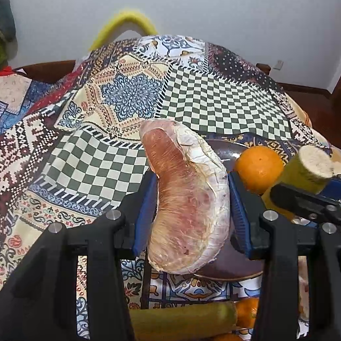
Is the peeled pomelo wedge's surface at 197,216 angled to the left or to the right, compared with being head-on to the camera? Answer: to the left
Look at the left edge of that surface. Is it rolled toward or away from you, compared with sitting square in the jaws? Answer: away from me
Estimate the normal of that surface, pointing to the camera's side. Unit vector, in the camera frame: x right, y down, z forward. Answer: [-0.41, -0.26, -0.88]
